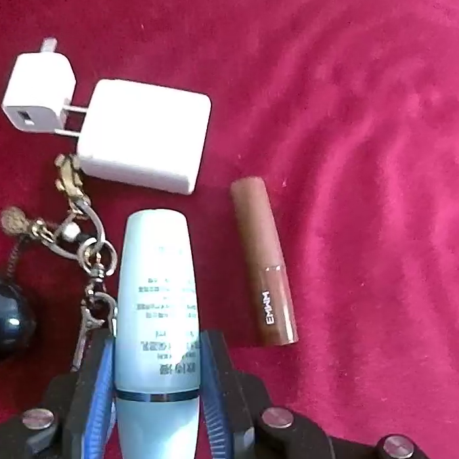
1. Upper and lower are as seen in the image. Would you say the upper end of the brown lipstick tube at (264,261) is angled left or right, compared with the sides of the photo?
left
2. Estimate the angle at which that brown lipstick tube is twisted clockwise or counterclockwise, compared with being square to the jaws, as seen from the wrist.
counterclockwise by 10 degrees
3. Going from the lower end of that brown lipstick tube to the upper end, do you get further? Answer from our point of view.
yep
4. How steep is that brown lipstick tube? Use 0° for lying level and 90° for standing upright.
1 degree
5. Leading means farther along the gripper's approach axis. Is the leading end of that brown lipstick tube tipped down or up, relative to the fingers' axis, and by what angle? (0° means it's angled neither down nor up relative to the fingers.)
up by 60 degrees
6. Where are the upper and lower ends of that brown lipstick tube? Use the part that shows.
(246,178) and (279,346)
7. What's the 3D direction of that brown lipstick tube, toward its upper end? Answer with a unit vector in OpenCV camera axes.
[-0.19, -0.95, 0.24]
